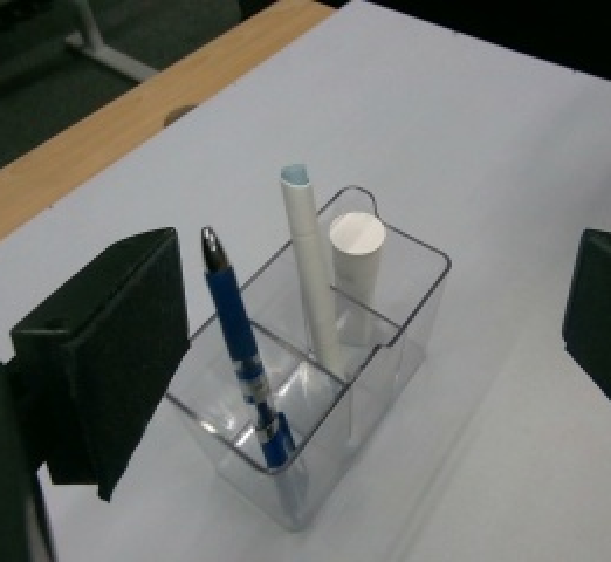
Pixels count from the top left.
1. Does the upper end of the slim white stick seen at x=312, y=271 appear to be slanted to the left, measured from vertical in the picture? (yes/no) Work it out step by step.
Ends: upper x=292, y=164; lower x=332, y=377
Result: Yes
